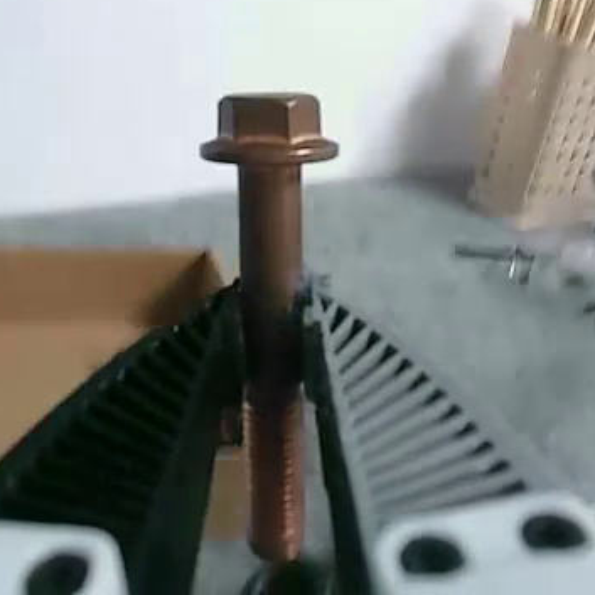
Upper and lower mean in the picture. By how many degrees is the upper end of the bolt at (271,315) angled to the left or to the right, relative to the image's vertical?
1 deg left

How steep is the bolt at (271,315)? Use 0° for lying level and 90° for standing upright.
75 deg

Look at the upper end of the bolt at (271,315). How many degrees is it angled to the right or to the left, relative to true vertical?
10 deg left

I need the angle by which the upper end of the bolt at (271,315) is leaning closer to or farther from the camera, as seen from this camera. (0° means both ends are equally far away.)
23 deg closer

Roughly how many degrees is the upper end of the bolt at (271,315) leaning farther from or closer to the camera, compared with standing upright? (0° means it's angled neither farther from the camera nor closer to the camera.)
11 deg farther

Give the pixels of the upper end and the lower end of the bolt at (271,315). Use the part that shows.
(268,94) and (275,560)

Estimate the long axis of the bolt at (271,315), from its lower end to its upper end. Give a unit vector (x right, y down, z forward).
[-0.01, -0.94, -0.34]

